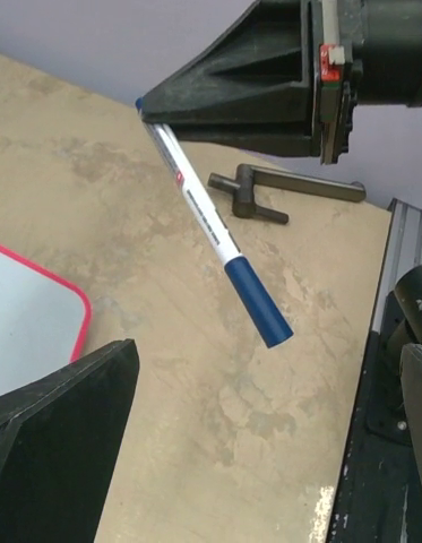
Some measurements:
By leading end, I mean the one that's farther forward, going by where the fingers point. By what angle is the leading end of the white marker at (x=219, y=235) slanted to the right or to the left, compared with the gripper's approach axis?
To the left by 32 degrees.
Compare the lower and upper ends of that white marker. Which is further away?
The upper end.
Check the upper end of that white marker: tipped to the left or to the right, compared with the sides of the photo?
To the left.
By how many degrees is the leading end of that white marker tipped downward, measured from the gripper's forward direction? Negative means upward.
-22
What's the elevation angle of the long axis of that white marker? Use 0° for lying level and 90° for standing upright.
10 degrees.
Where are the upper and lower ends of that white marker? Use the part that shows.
(x=153, y=119) and (x=280, y=343)
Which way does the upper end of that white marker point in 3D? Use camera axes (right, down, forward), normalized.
(-0.44, -0.82, 0.38)
